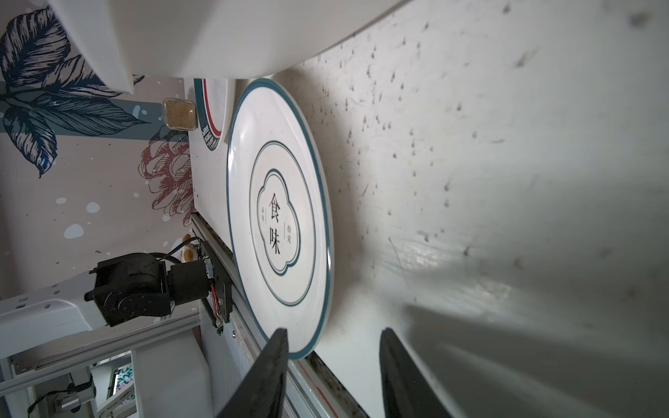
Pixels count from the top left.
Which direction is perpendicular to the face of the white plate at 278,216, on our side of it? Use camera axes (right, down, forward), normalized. x=-0.78, y=0.12, z=-0.61
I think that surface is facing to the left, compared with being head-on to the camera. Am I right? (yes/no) yes
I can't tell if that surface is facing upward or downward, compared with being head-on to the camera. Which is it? down
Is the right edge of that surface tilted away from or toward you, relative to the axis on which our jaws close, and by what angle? toward by 52°
